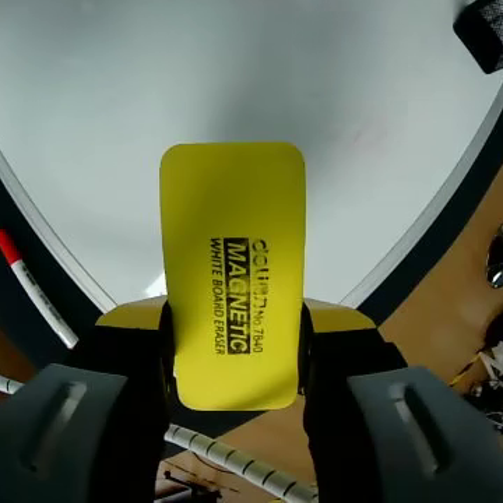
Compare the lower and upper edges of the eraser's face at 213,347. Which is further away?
the lower edge
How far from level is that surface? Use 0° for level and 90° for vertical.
3 deg
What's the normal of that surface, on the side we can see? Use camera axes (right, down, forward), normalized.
[0.03, 0.23, -0.97]
